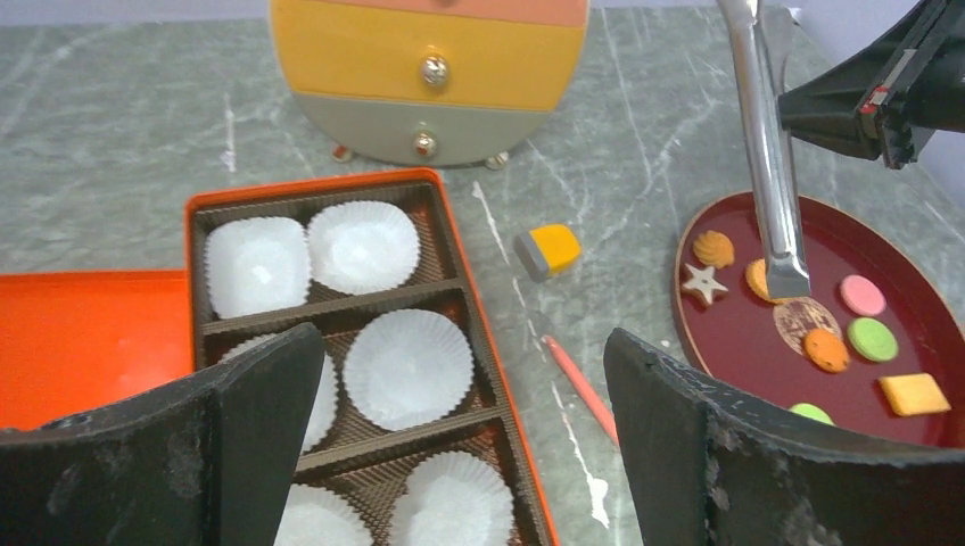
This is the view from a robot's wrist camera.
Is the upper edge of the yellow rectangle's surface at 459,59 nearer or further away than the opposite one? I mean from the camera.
Nearer
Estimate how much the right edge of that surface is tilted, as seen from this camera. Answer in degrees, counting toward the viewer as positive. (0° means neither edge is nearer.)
-7
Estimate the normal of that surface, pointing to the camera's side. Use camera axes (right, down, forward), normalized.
x=0.12, y=0.87, z=-0.48
